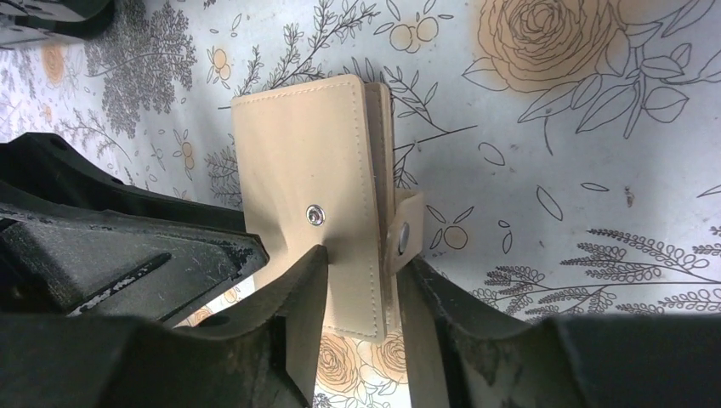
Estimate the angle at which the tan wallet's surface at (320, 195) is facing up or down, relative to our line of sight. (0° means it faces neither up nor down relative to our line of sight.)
Down by 13 deg
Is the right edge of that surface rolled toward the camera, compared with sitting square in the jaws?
Yes
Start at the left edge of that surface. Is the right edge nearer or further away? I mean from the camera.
Nearer
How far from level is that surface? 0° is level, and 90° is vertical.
1 deg
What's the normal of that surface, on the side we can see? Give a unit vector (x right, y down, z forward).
x=-0.55, y=0.19, z=-0.81
